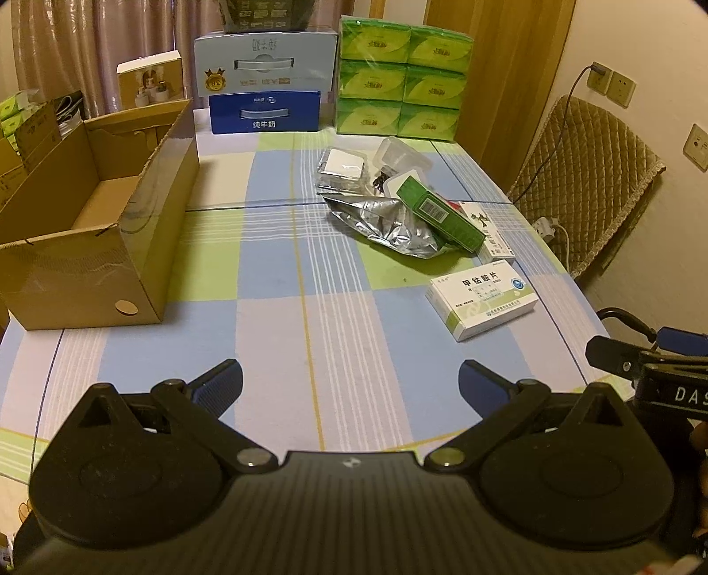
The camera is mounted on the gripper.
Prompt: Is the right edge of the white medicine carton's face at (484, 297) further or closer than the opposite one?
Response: Further.

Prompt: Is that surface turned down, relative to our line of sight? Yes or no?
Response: No.

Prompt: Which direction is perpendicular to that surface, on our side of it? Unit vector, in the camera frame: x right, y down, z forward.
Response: [0.10, -0.66, -0.75]

